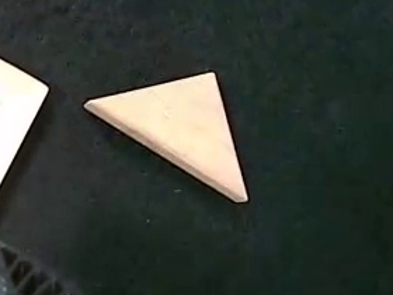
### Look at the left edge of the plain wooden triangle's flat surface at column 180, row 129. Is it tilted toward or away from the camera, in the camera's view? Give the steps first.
Normal (right, down, forward): (0.32, -0.06, -0.95)
Result: Toward the camera

